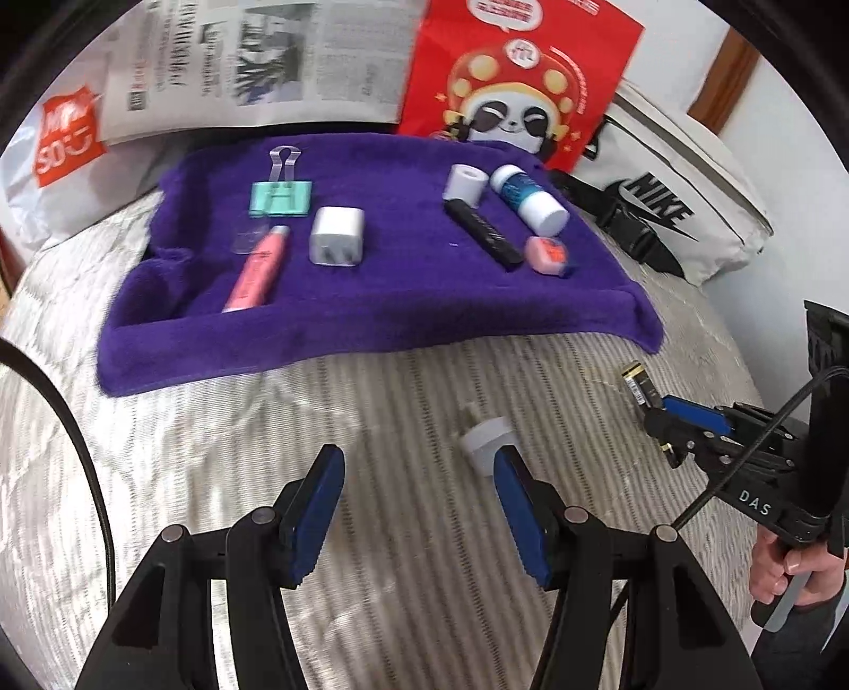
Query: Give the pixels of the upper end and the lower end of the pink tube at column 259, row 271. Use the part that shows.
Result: column 285, row 225 and column 236, row 318
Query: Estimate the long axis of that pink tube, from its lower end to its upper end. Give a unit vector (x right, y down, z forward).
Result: (0.04, -0.81, 0.58)
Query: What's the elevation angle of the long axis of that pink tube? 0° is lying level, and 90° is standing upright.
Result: 1 degree
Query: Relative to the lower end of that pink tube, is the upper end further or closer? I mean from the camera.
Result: Further
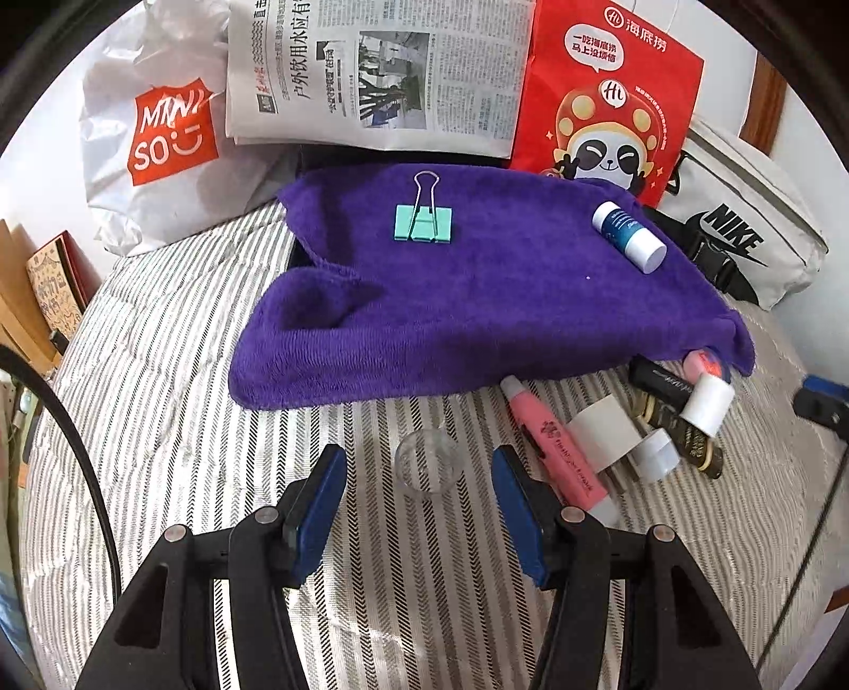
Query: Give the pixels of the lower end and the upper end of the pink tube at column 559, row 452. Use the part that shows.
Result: column 609, row 528 and column 506, row 377
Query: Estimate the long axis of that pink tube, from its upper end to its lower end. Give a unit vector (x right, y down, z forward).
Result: (0.47, 0.71, -0.53)
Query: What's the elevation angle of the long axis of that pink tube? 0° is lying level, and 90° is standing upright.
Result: 0 degrees
